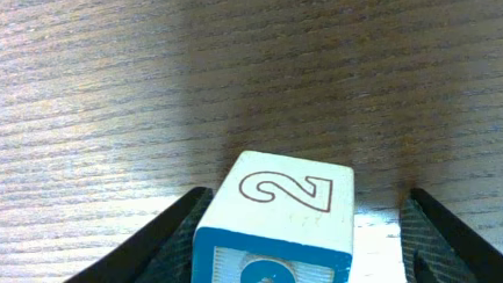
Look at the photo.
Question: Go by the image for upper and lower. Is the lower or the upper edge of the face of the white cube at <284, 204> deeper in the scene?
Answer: The upper edge.

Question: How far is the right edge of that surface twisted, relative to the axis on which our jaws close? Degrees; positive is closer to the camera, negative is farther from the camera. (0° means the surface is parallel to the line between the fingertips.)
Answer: -6

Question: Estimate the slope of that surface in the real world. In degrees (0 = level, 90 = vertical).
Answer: 88°.

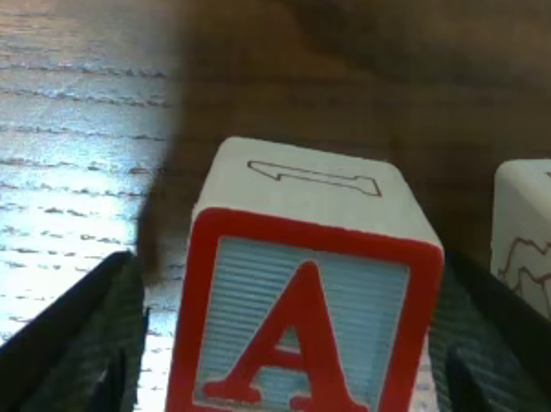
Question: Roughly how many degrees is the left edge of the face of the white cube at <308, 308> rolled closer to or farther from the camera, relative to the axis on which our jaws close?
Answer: 0°.

